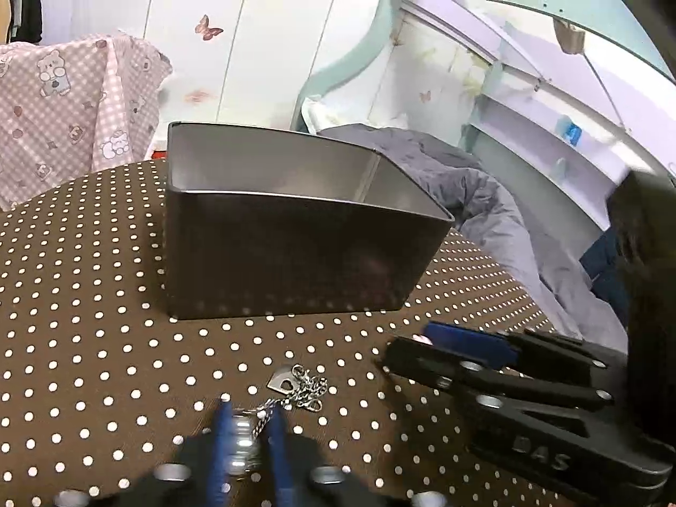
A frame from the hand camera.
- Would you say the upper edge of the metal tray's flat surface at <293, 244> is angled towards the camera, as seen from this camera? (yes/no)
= Yes.
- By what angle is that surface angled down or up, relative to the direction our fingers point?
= Down by 37 degrees.
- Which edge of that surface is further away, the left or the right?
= Right.
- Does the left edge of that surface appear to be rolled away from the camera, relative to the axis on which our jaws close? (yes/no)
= No.
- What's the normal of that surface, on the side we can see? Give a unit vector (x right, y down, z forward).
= x=0.36, y=0.63, z=-0.69
